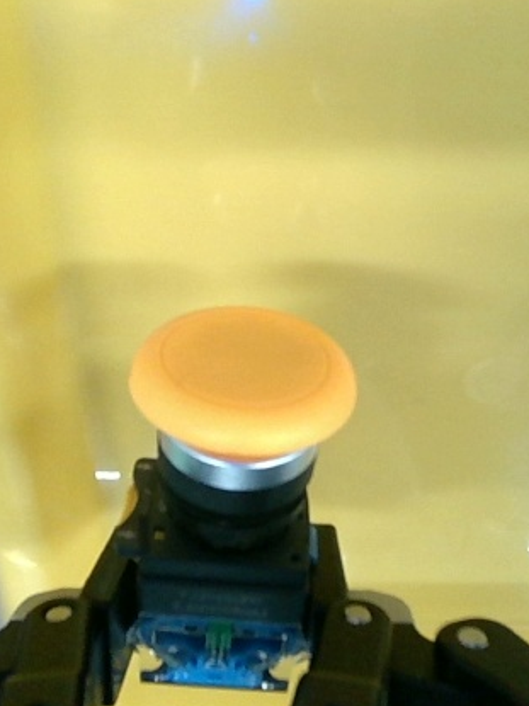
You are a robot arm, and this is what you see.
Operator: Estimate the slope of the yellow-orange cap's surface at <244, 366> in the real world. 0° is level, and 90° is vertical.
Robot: 83°
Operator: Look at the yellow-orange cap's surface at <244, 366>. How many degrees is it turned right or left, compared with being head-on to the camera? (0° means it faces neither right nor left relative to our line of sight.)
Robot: right by 3°
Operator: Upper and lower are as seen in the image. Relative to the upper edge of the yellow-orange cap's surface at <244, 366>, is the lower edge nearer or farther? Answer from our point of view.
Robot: nearer
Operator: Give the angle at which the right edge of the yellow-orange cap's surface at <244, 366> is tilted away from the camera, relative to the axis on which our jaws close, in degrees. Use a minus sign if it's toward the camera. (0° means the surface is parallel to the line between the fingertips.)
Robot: 4
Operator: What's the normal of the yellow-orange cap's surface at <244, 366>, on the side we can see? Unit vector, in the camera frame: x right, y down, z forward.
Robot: [0.06, -0.77, -0.64]
